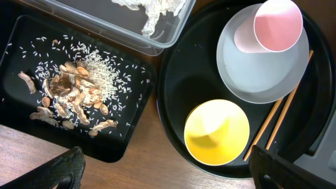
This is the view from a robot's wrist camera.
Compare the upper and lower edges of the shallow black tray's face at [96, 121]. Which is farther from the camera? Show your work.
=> Normal (right, down, forward): (0.10, 0.10, -0.99)
Result: lower
